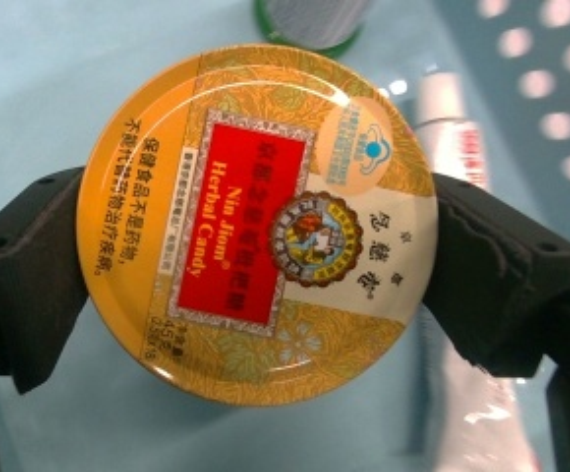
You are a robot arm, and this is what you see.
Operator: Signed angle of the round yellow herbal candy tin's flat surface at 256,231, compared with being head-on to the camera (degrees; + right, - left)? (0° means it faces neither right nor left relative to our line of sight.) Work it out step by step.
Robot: Normal (right, down, forward): x=0.18, y=0.01, z=-0.98
Result: 6
